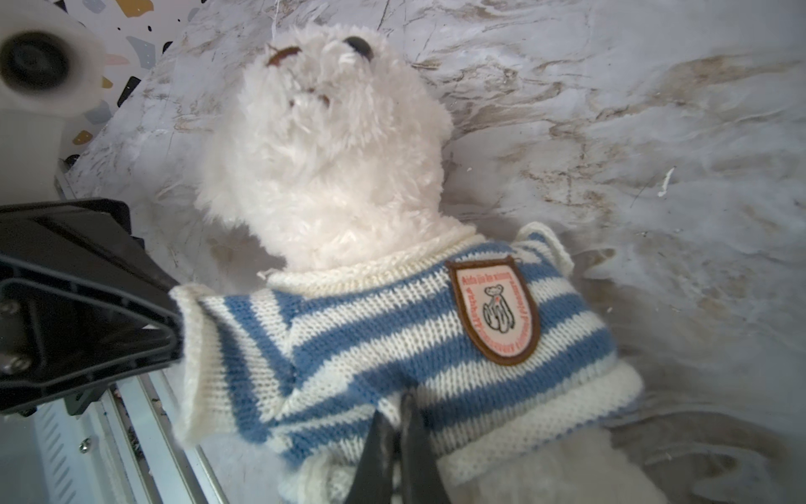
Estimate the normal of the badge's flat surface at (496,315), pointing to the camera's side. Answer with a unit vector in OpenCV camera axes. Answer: x=0.05, y=-0.39, z=-0.92
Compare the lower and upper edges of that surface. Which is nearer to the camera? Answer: the lower edge
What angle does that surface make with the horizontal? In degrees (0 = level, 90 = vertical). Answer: 21°
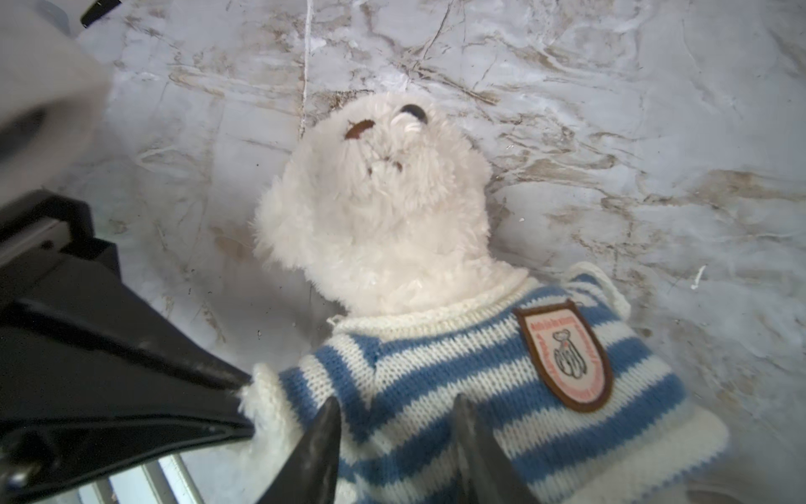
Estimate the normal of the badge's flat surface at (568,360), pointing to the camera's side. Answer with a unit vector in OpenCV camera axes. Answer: x=0.16, y=-0.46, z=-0.87
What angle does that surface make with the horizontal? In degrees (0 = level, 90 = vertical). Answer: 17°
